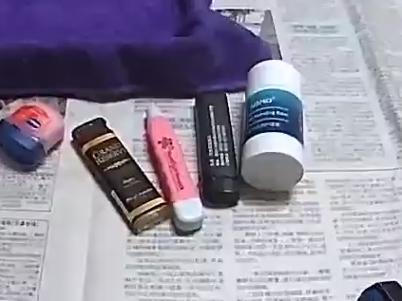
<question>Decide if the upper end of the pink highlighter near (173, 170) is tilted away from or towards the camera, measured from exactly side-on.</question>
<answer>away</answer>
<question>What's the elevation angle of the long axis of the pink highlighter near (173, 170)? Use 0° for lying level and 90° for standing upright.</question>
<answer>1 degree</answer>
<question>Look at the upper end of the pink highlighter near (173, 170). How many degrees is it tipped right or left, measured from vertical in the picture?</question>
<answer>20 degrees left</answer>
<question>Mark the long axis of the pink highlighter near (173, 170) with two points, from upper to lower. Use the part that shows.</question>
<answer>(150, 109) and (194, 231)</answer>
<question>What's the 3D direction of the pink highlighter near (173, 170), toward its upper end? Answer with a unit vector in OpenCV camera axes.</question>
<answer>[-0.31, -0.75, 0.58]</answer>
